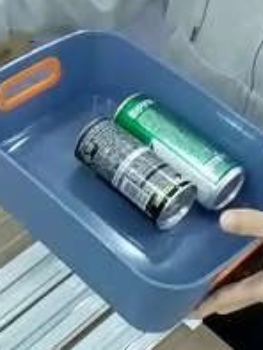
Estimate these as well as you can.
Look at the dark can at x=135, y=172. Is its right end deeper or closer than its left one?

Closer

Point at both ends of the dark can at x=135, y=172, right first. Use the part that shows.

x=185, y=215 and x=84, y=129

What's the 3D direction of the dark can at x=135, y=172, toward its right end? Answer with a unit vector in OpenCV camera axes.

x=0.67, y=0.59, z=-0.45

